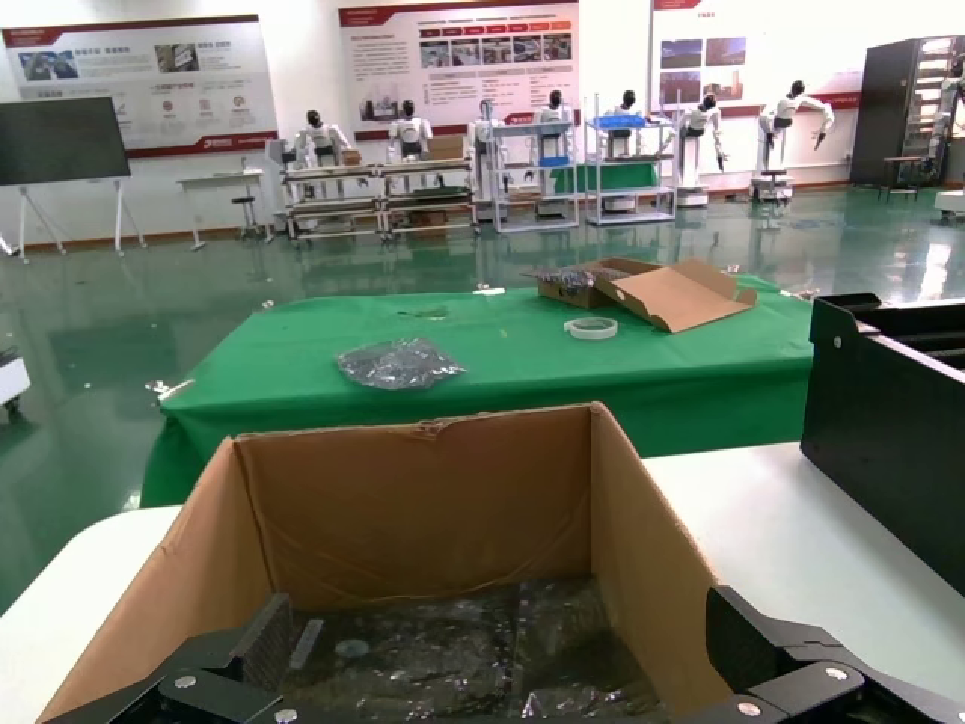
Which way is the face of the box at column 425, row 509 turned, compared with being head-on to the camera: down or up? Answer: down
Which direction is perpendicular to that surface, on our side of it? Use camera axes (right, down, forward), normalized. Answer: x=0.08, y=0.34, z=-0.94
